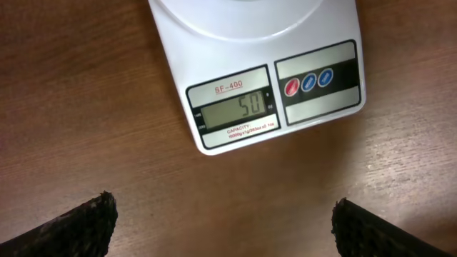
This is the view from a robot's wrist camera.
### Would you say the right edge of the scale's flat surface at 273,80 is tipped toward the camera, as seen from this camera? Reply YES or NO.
NO

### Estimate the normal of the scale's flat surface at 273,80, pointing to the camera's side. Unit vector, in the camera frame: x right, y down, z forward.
(0.08, 0.27, -0.96)

